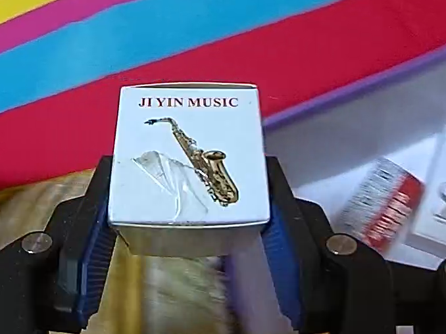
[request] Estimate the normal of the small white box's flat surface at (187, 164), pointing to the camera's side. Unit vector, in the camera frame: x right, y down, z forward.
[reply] x=0.06, y=-0.38, z=-0.92
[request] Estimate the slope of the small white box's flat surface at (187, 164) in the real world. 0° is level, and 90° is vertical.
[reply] 16°
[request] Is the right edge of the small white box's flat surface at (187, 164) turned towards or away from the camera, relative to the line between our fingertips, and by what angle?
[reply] towards the camera by 1°
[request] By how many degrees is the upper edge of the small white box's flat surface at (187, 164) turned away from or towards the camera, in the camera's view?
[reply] away from the camera by 23°
